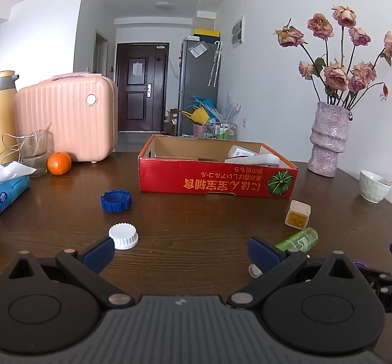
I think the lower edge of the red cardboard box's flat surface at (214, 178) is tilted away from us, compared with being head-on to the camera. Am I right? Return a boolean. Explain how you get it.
Normal (right, down, forward): x=0.07, y=0.47, z=-0.88
Result: true
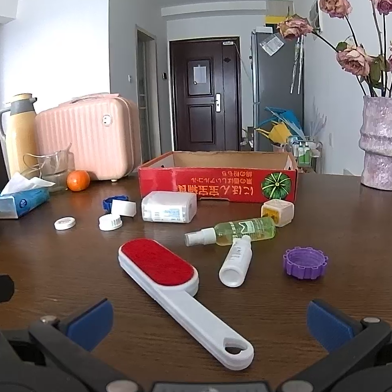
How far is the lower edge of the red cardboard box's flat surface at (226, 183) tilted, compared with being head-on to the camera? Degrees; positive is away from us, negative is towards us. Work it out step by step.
Normal (right, down, forward): x=-0.24, y=0.34, z=-0.91
Result: 18
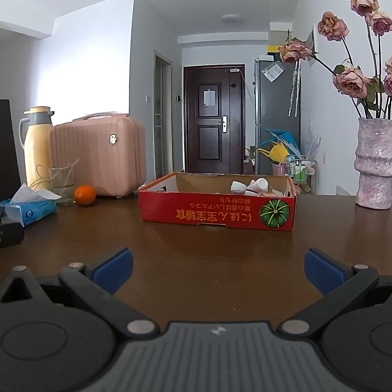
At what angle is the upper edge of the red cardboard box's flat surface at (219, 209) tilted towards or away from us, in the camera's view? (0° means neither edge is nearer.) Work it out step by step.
Normal (right, down, forward): x=-0.28, y=0.31, z=-0.91
Result: towards us by 21°
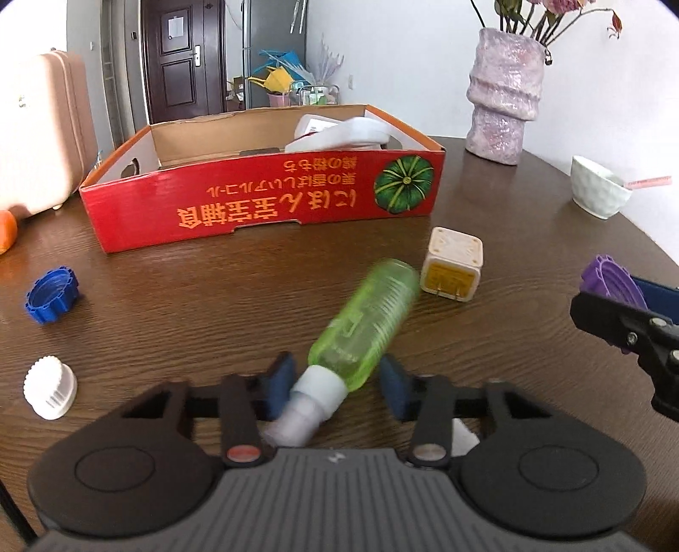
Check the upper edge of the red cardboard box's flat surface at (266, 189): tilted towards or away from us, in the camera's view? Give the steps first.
Normal (right, down, forward): x=0.24, y=0.68, z=-0.69
Result: towards us
